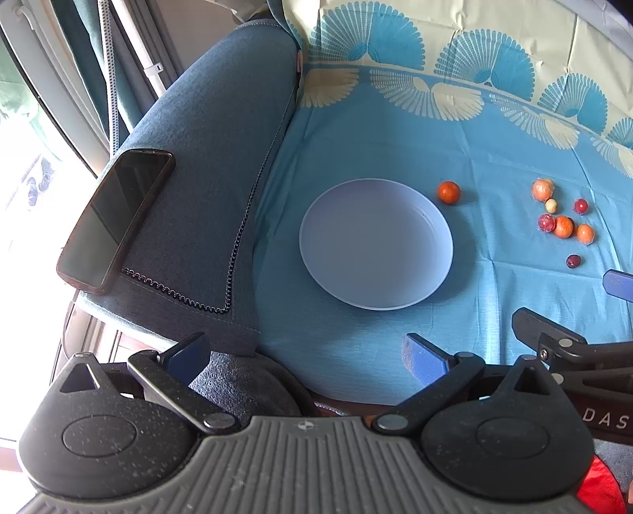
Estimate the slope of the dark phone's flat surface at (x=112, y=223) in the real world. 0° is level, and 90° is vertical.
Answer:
12°
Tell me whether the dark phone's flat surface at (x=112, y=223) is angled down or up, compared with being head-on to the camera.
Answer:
up
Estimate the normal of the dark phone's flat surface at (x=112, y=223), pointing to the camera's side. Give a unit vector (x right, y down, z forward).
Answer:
x=0.13, y=-0.44, z=-0.89
